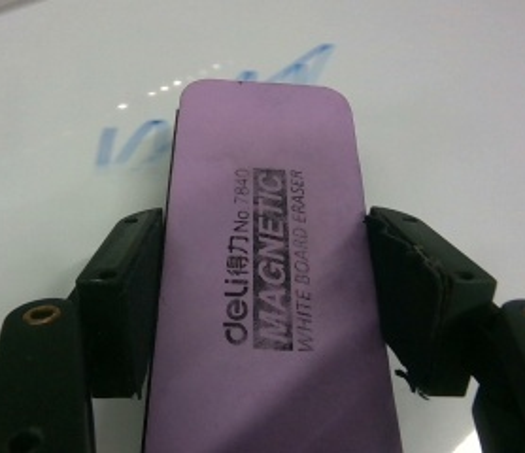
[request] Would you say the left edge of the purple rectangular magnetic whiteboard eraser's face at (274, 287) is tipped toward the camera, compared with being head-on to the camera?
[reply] Yes
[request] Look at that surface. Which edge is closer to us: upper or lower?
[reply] Lower
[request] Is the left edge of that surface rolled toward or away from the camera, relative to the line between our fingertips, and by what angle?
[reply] Toward by 4 degrees
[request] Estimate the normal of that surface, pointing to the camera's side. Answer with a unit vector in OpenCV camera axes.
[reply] x=0.15, y=-0.45, z=-0.88
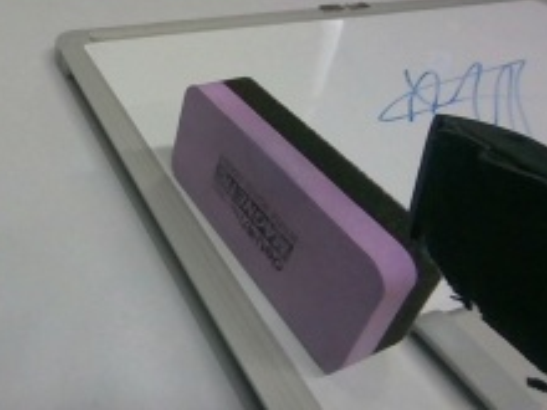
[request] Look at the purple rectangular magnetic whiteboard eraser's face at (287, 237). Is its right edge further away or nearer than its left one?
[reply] Nearer
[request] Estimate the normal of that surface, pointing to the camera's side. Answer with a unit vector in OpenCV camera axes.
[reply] x=-0.77, y=0.21, z=-0.61
